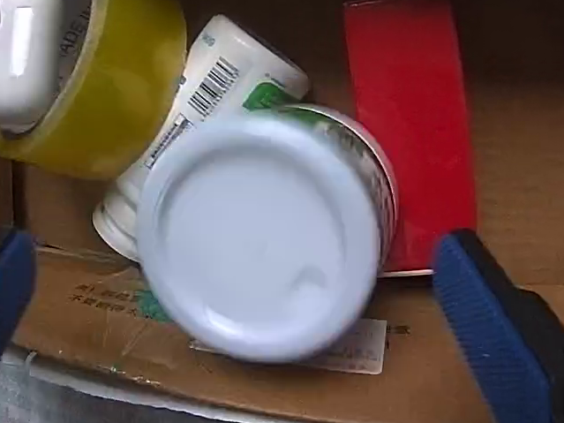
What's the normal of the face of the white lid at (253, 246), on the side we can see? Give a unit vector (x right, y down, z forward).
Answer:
[-0.22, 0.07, -0.97]
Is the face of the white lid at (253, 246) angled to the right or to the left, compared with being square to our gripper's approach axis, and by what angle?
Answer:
left by 20°
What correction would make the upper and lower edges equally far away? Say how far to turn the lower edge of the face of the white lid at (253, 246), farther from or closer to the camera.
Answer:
turn it closer to the camera by 8°
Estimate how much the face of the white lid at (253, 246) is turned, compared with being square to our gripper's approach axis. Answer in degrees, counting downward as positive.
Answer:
-24
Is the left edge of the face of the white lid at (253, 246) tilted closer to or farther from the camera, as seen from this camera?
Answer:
farther
